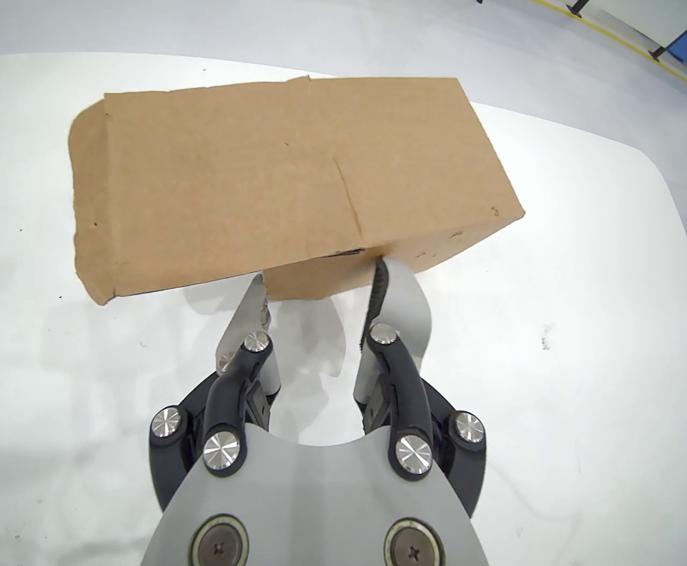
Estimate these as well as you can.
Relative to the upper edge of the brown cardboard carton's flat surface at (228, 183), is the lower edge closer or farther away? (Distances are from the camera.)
Closer.
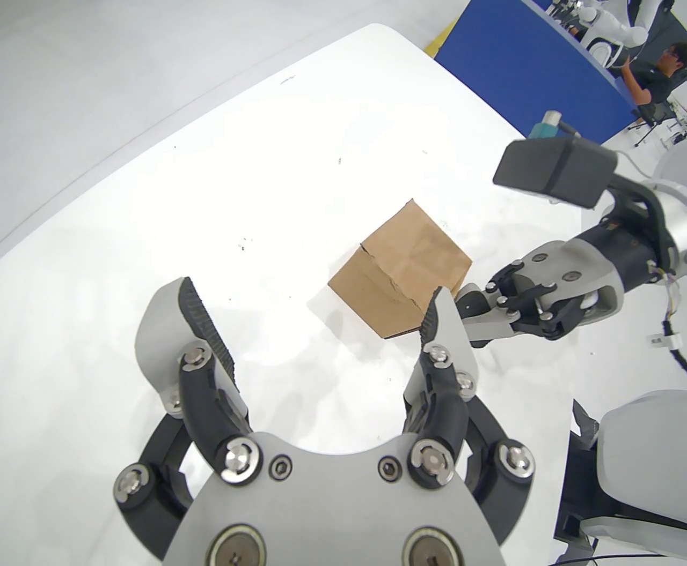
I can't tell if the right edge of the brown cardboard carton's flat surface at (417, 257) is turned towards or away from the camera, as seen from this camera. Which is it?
Away from the camera.
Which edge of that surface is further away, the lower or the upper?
The upper edge.
